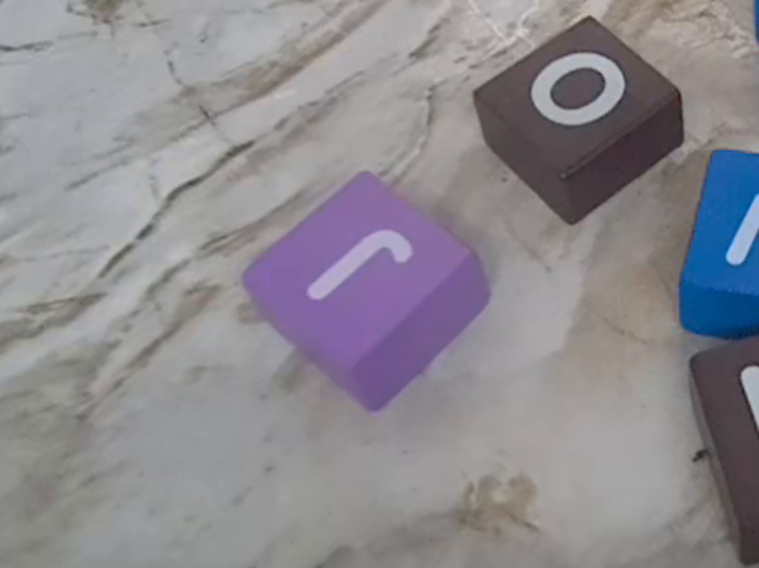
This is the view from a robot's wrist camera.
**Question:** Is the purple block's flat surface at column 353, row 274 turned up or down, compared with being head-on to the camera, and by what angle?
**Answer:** up by 36°

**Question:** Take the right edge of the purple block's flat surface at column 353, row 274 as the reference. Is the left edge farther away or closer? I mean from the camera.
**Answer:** farther away

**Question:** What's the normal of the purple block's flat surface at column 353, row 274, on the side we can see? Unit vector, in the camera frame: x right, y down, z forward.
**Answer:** [-0.28, -0.55, -0.78]

